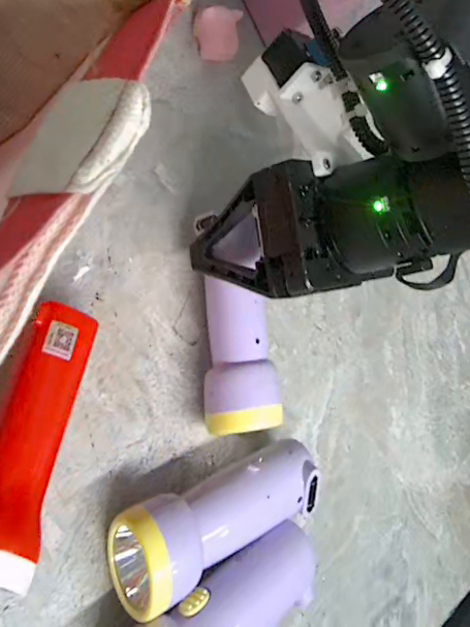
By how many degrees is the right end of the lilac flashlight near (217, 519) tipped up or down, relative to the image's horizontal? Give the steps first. Ends: right (313, 460); left (112, 584)
Result: up by 32 deg
